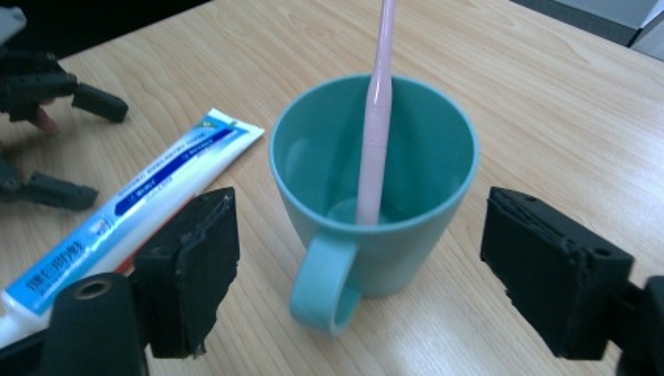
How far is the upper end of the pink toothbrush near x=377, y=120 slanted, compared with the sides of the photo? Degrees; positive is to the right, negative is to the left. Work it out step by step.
Ends: upper x=389, y=0; lower x=366, y=225
Result: 6

